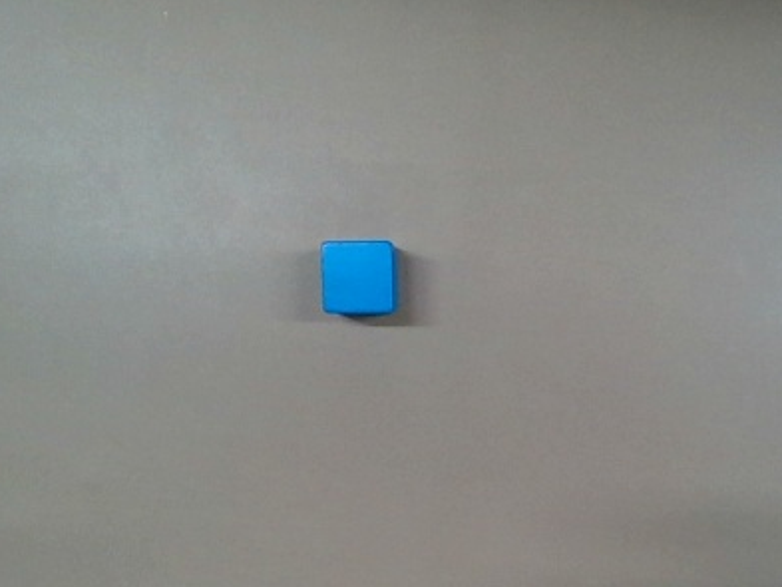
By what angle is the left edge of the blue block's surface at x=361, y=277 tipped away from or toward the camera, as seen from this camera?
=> 6° away from the camera
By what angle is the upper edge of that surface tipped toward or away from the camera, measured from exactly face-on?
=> 4° away from the camera
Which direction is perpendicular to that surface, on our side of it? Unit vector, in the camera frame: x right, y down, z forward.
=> x=-0.06, y=-0.05, z=-1.00
